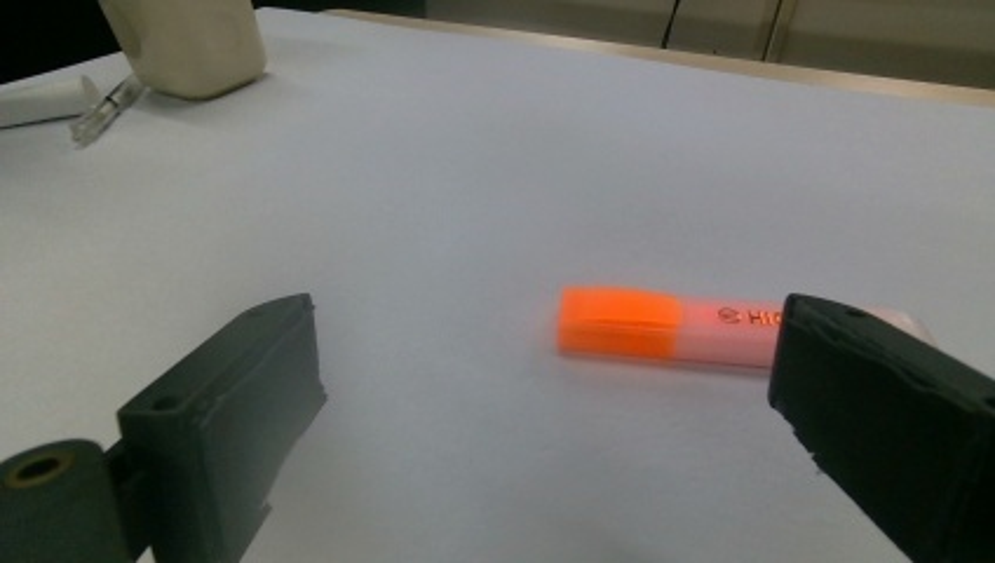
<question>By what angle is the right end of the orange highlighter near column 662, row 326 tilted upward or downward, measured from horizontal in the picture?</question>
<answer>7 degrees downward</answer>
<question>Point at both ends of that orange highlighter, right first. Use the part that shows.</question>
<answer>column 779, row 340 and column 559, row 315</answer>
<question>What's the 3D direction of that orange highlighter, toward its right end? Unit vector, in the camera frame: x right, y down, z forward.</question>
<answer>(0.98, 0.11, -0.18)</answer>
